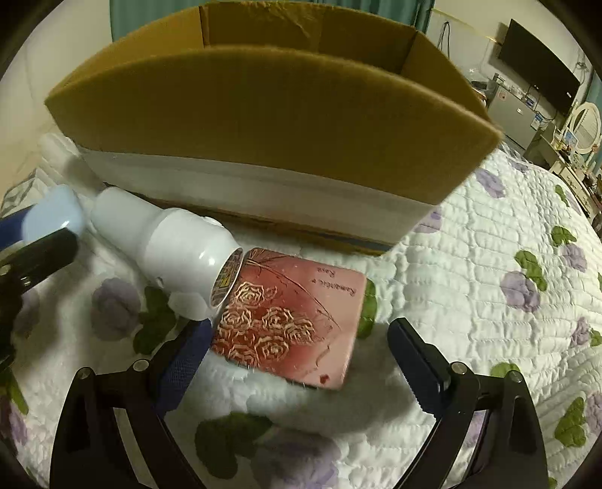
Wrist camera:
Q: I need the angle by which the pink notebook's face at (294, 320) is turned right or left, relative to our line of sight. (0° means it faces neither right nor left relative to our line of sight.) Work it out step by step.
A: Normal (right, down, forward): x=-0.03, y=-0.52, z=-0.86
Result: 3 degrees left.
